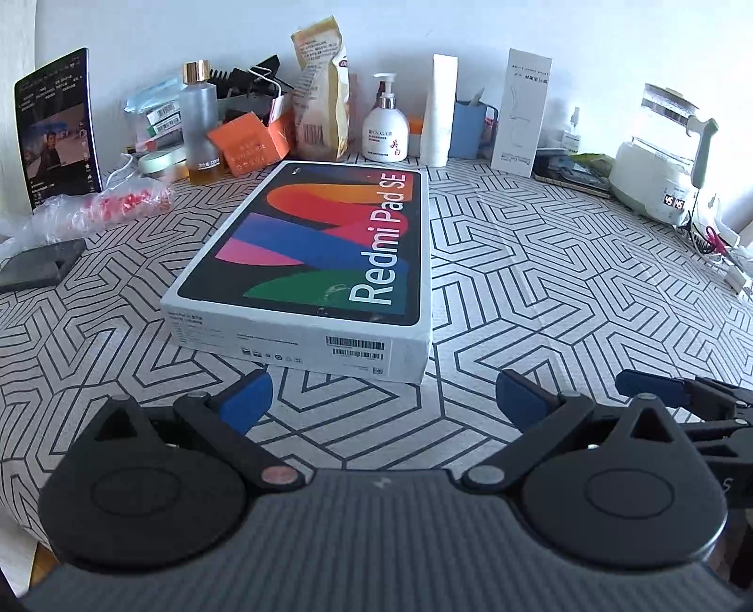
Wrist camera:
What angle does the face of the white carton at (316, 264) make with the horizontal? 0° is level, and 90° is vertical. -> 0°
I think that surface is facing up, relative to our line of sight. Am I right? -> Yep
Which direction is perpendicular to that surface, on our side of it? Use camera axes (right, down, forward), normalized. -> [0.05, -0.74, -0.67]
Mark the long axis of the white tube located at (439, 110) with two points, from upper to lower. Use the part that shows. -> (446, 55) and (432, 166)
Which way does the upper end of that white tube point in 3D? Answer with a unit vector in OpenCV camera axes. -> [0.07, -0.77, -0.64]
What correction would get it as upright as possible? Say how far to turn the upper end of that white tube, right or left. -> Turn it left by 1°
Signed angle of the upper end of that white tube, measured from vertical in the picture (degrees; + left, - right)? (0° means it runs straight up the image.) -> -8
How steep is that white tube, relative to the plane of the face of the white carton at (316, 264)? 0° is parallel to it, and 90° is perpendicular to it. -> 87°
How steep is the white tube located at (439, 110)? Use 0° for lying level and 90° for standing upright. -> 88°
